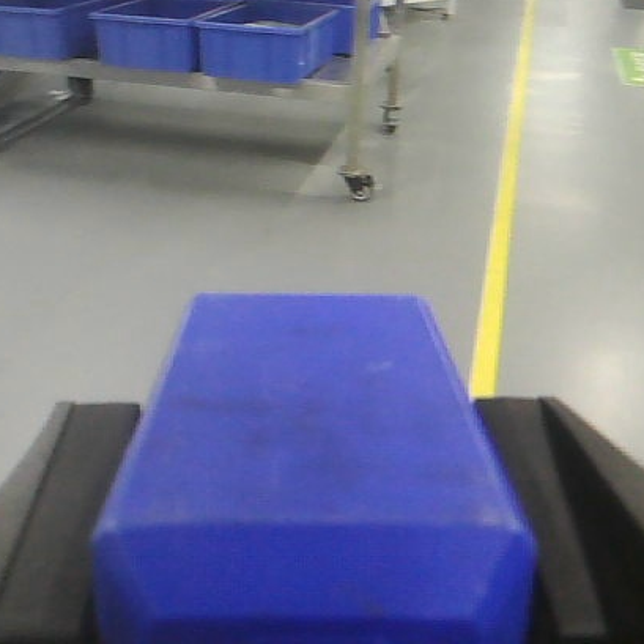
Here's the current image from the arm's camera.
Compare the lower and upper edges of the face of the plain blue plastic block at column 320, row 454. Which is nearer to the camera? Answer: lower
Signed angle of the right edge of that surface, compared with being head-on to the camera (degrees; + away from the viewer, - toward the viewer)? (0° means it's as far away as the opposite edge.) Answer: -1
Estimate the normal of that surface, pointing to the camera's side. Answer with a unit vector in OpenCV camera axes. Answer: (-0.01, -0.88, -0.47)
